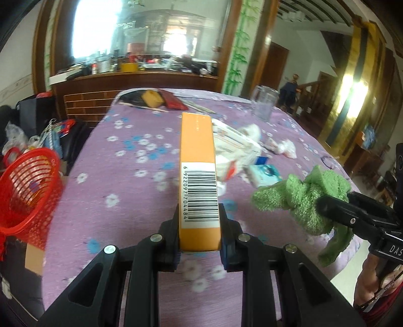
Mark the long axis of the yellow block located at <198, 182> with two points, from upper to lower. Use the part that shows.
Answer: <197, 112> and <199, 251>
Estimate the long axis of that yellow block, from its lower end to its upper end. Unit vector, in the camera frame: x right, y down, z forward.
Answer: (-0.02, -0.88, 0.48)
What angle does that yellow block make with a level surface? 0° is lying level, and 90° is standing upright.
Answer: 21 degrees.
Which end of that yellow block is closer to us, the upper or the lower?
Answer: The lower end.
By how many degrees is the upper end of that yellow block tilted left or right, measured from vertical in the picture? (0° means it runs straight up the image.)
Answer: Left by 1 degree.
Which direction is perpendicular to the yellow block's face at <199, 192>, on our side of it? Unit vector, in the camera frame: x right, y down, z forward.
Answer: (0.08, -0.48, -0.87)
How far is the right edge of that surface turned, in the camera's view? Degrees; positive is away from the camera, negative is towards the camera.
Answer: 5
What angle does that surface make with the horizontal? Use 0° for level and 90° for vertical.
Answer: 22 degrees.
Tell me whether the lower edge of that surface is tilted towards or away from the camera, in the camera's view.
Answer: Towards the camera.
